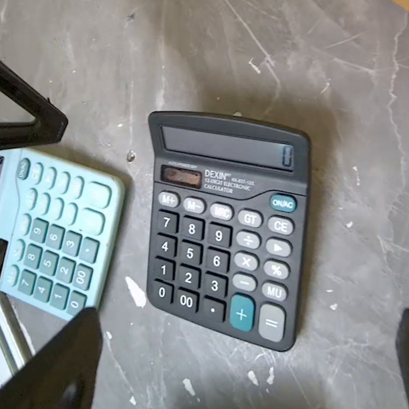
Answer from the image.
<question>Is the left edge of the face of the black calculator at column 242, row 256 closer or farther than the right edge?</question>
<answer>Farther.</answer>
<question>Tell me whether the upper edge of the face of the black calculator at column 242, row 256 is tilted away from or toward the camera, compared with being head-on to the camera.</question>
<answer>Toward the camera.</answer>
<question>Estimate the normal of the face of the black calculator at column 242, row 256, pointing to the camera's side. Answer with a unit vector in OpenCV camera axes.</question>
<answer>x=-0.46, y=0.23, z=-0.86</answer>
